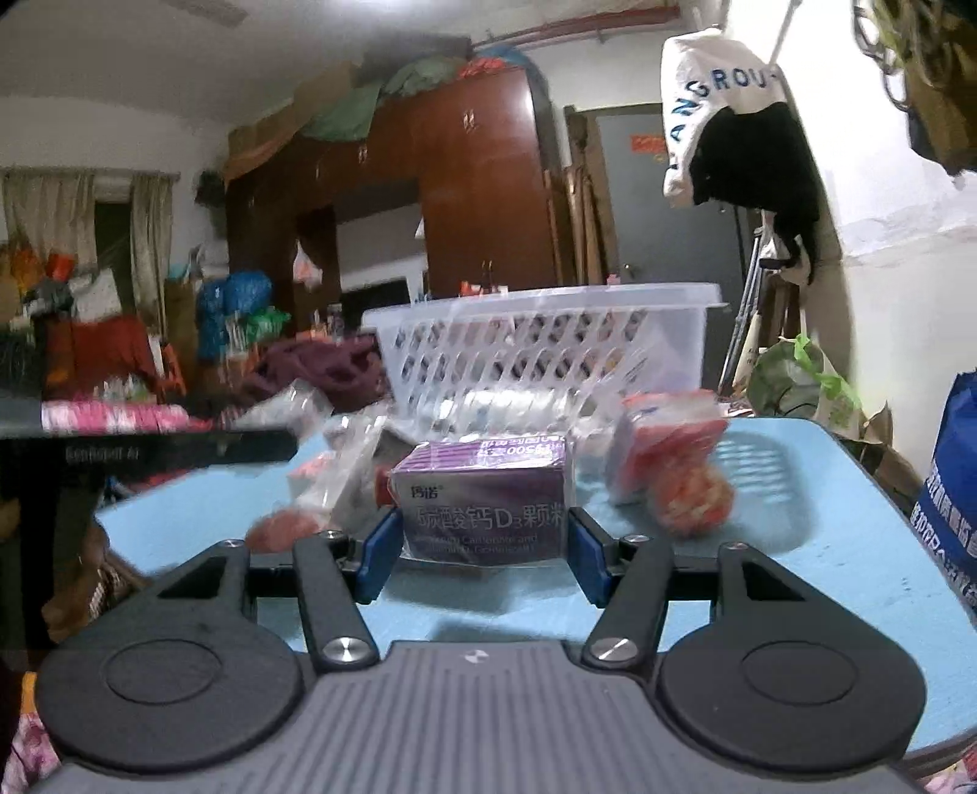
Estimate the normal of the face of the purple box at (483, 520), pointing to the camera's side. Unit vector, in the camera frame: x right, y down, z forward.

x=-0.14, y=0.18, z=-0.97

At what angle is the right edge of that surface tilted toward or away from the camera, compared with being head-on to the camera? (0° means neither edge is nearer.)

9° toward

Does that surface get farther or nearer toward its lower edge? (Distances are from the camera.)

farther

